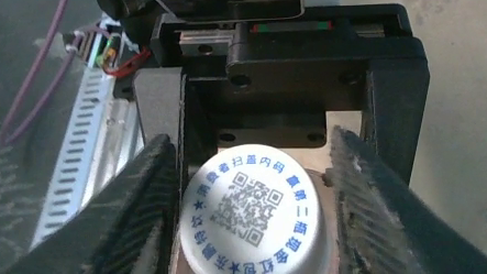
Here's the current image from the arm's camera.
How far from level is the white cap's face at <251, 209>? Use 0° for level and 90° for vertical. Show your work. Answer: Normal (right, down, forward): (-0.15, -0.44, -0.88)
Up: (-0.15, -0.48, -0.87)
Result: 2 deg
